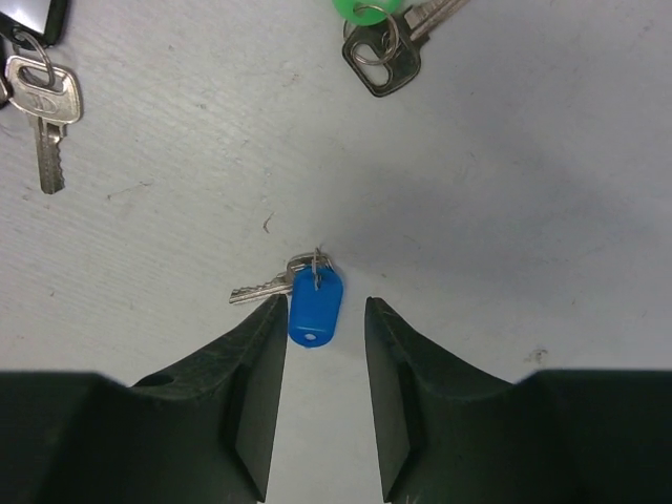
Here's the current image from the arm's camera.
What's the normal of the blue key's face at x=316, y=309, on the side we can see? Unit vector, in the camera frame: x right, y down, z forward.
x=-0.03, y=0.51, z=-0.86
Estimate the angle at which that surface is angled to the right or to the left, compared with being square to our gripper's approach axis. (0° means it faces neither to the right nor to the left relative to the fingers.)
left by 2 degrees
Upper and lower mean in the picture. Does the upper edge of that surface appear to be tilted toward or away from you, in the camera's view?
toward
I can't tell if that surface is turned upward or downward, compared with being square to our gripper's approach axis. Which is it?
up
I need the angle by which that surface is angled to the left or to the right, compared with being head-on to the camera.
left by 5 degrees
